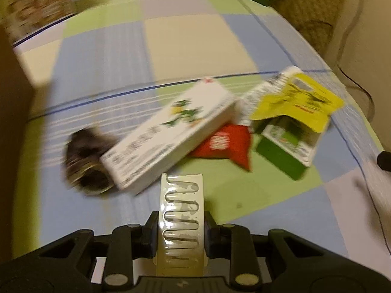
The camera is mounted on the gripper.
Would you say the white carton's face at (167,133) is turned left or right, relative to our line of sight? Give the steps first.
Normal (right, down, forward): [-0.08, -0.37, -0.93]
Result: Left.

